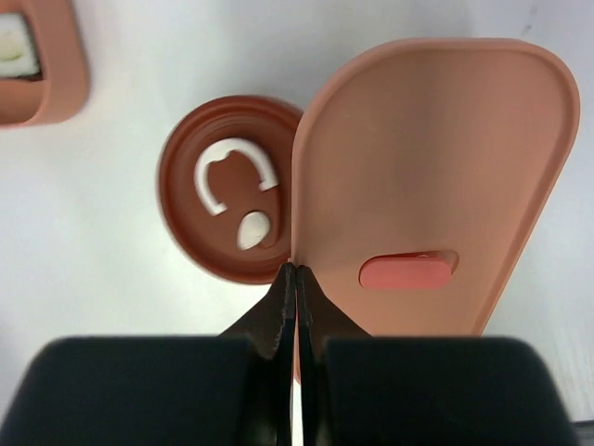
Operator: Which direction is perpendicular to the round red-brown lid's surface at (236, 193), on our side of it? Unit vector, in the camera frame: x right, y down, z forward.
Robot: (-0.26, 0.28, -0.92)
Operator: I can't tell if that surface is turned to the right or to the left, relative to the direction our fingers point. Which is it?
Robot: To the left.
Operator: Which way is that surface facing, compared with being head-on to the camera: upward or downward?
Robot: Downward.
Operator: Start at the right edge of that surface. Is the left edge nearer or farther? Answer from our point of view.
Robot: Farther.
